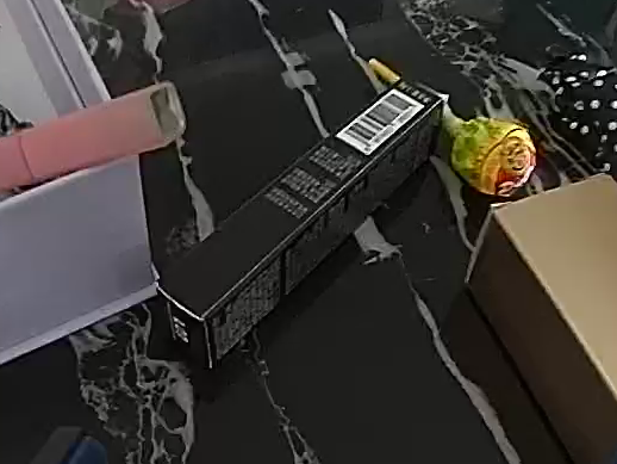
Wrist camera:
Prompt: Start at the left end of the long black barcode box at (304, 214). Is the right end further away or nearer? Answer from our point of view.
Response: further away

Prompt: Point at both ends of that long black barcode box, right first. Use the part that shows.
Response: (439, 95) and (171, 334)

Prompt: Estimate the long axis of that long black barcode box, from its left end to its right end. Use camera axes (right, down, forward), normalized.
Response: [0.63, -0.58, 0.51]

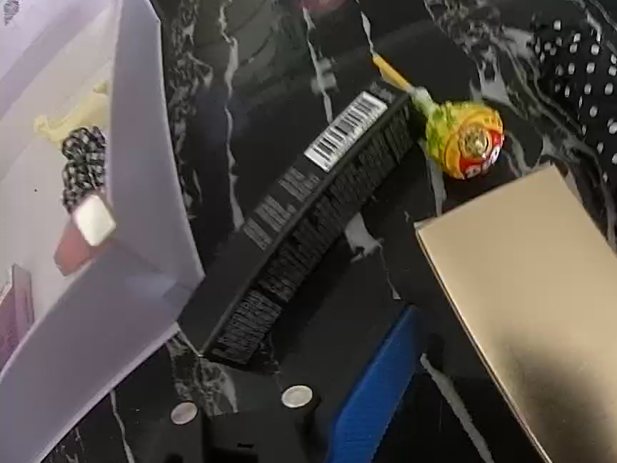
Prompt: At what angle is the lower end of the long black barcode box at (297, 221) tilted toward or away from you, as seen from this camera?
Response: toward me by 4 degrees

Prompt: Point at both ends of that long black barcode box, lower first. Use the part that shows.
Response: (201, 354) and (409, 98)

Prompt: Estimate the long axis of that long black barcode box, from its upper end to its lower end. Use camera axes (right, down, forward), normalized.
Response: [-0.66, 0.75, -0.06]

